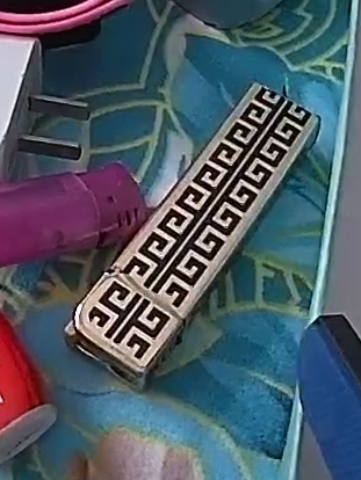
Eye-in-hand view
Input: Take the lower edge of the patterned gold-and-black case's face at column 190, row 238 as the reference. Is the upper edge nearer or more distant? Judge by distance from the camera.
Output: More distant
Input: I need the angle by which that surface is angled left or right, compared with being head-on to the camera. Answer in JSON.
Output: {"direction": "right", "degrees": 6}
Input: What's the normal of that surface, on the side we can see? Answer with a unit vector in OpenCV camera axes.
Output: [0.09, -0.42, -0.91]
